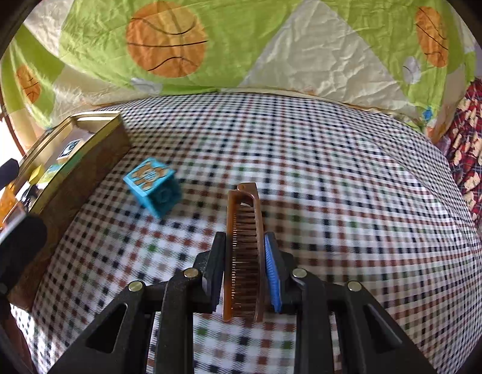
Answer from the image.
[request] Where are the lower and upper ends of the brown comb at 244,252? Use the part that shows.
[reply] 245,321 and 244,182
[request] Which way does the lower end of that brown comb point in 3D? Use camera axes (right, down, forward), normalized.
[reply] [-0.01, 0.79, -0.62]
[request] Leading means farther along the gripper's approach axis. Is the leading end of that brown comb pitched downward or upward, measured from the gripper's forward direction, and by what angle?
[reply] 38 degrees up
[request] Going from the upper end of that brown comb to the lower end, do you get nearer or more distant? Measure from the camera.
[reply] nearer
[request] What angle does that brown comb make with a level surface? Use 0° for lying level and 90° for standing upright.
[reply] 3 degrees
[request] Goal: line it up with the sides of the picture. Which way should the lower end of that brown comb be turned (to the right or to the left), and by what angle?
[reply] 0 degrees
